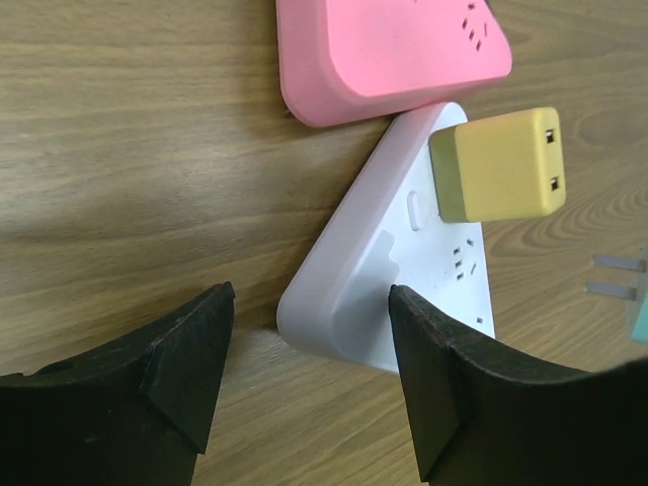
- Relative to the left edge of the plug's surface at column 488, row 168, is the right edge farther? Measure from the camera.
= No.
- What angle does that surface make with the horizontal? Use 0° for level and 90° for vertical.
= 76 degrees.
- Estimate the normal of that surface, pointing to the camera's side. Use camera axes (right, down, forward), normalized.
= x=-0.68, y=0.25, z=-0.69
